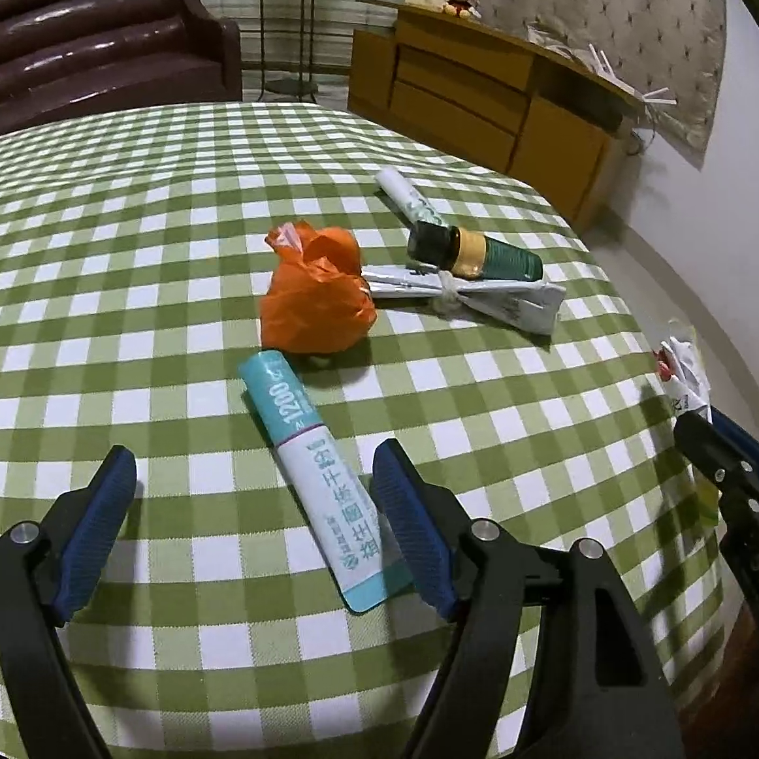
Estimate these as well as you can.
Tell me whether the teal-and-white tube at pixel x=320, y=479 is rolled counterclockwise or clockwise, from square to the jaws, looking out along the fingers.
counterclockwise
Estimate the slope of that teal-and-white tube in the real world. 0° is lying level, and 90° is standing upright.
10 degrees
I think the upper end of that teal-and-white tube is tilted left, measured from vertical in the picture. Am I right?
yes
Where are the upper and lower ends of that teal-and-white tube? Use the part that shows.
x=257, y=353 and x=382, y=602
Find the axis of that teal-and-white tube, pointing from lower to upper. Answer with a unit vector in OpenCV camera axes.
(-0.51, -0.84, 0.21)
